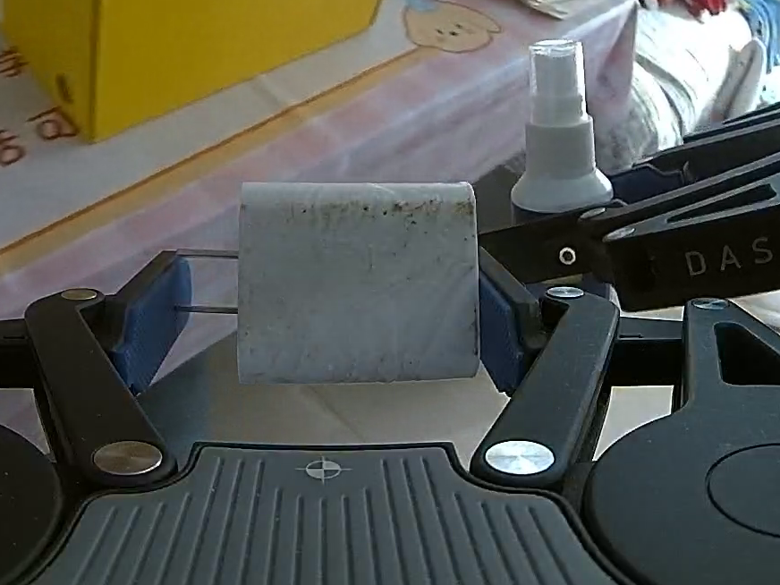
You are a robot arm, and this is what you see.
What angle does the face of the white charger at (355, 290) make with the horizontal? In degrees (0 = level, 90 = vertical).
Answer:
39°
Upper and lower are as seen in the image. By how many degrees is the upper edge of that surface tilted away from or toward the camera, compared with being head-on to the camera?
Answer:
3° toward
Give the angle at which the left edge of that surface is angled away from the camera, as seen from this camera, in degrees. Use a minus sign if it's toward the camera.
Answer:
-2
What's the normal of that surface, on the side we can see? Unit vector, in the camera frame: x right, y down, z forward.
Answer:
x=0.08, y=0.05, z=-1.00
